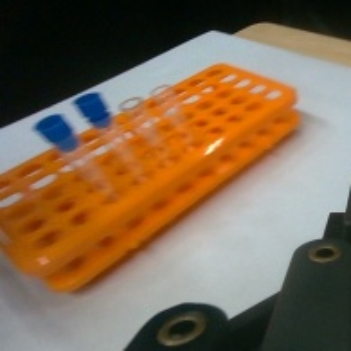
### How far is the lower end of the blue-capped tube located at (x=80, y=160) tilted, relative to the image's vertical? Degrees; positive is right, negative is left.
40

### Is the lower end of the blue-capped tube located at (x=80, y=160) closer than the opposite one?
no

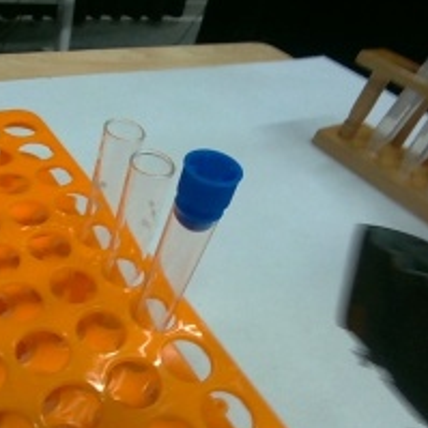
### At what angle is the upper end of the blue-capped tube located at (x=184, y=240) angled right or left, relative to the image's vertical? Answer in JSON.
{"direction": "right", "degrees": 23}

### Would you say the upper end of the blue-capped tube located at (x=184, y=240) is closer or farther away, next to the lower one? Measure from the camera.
closer

